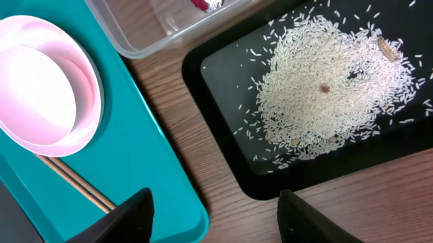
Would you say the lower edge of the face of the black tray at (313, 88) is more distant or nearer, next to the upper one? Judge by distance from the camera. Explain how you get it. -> Normal (right, down, forward): x=-0.16, y=0.28, z=-0.95
Result: More distant.
